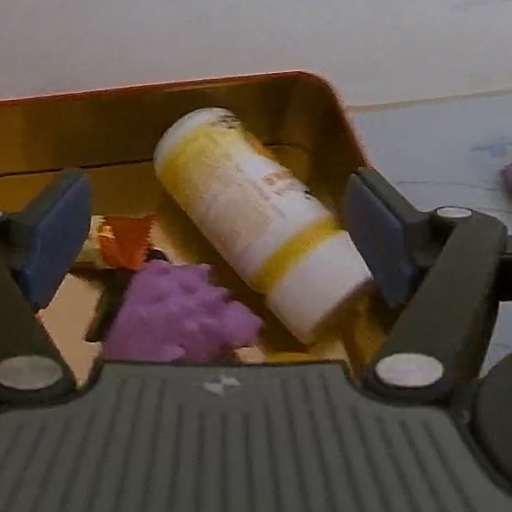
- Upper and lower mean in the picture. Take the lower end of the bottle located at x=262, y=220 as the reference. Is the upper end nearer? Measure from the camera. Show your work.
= Ends: upper x=173, y=123; lower x=352, y=315
Axis, lower to upper (right, down, forward): (-0.63, -0.71, 0.30)
Result: no
